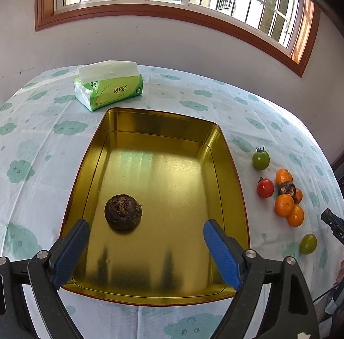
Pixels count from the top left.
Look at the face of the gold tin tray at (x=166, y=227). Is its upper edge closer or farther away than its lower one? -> Farther away.
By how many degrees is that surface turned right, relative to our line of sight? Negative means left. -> 13
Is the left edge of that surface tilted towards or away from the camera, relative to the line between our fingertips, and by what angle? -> 5 degrees towards the camera.
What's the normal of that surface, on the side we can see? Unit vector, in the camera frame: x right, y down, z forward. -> (0.23, -0.59, -0.77)
